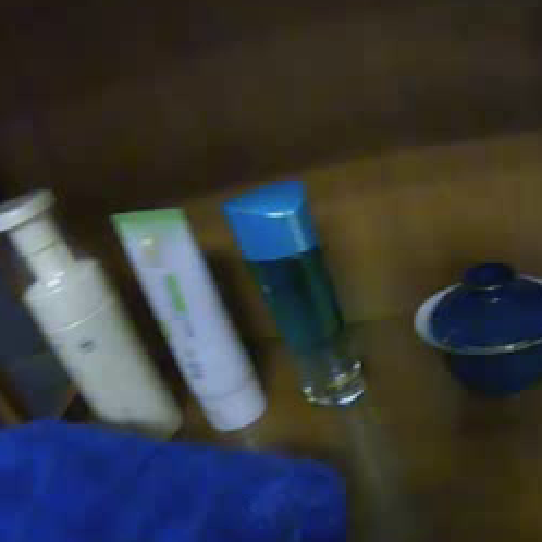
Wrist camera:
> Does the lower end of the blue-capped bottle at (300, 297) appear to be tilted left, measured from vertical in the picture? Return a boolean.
false
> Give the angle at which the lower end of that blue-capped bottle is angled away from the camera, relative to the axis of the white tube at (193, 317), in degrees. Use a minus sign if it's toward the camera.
8
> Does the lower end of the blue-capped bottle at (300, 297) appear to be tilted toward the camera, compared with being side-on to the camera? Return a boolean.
false
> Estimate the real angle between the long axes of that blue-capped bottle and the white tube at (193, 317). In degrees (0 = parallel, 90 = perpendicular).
8°
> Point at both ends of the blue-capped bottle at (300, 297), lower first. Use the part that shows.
(343, 408) and (259, 187)
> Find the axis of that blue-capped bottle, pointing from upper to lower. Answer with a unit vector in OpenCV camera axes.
(0.30, 0.85, 0.43)
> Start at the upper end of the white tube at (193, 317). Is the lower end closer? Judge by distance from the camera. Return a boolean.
false
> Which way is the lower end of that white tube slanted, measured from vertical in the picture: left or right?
right
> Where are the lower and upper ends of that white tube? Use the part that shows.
(246, 428) and (143, 206)
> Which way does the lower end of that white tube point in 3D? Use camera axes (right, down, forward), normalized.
(0.30, 0.90, 0.31)
